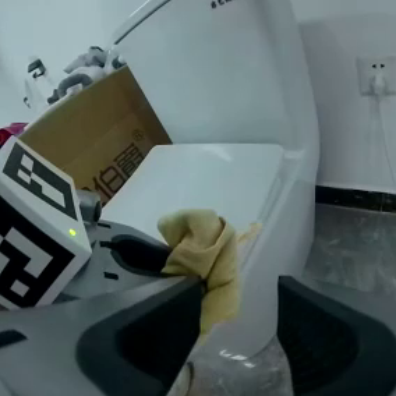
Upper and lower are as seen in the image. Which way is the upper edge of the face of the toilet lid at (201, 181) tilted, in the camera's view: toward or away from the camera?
away from the camera

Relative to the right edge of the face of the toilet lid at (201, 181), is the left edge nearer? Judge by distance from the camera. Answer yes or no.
no

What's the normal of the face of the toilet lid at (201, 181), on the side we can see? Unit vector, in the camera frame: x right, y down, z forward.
(-0.52, -0.56, -0.64)

